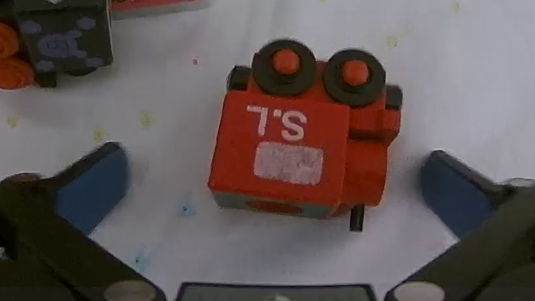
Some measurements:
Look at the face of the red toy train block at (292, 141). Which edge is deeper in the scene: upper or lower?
Upper.
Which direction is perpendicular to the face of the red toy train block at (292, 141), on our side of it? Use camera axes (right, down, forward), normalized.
x=-0.03, y=-0.27, z=-0.96
